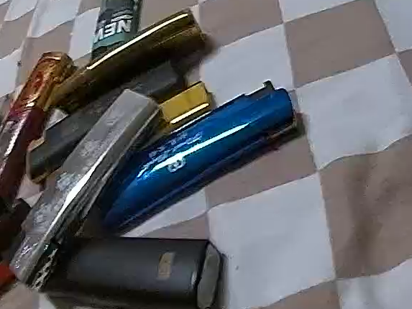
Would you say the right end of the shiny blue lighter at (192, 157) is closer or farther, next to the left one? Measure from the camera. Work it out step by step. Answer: Ends: right (294, 101); left (95, 218)
Axis, left to right (right, down, forward): [0.87, -0.47, -0.13]
Result: Closer.
